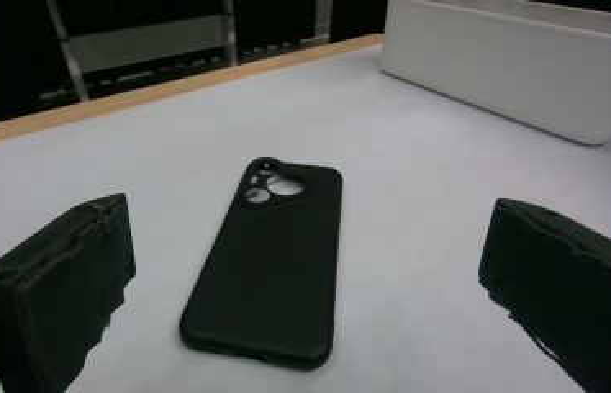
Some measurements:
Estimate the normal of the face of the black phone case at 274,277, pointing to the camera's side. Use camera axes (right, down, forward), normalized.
x=0.06, y=-0.78, z=-0.63
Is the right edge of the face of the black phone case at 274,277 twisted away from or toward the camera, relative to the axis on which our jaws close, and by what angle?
0°
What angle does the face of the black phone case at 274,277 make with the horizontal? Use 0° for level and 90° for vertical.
0°
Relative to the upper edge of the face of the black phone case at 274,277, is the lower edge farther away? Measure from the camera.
no
